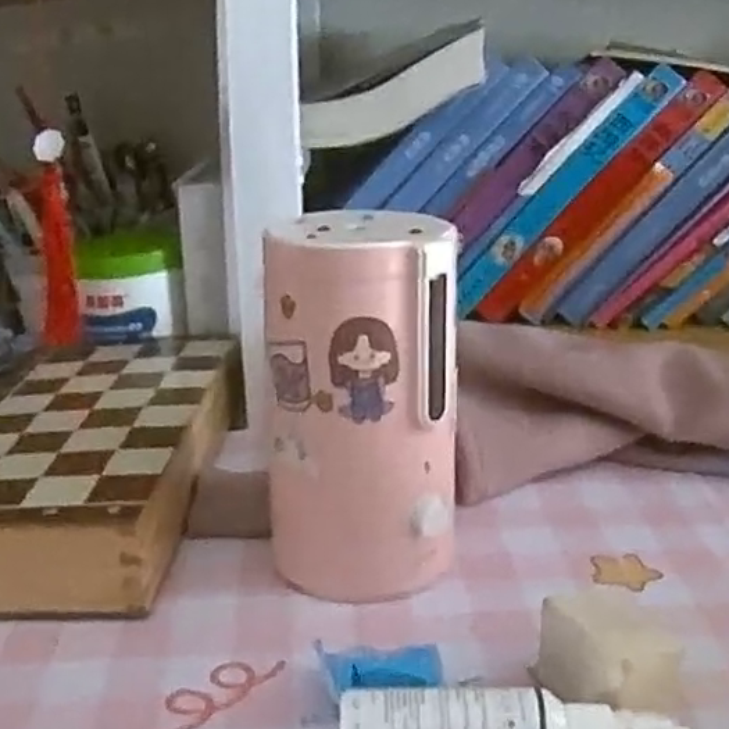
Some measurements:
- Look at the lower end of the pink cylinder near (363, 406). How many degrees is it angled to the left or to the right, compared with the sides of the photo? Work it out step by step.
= Ends: lower (365, 601); upper (362, 212)
Result: 0 deg
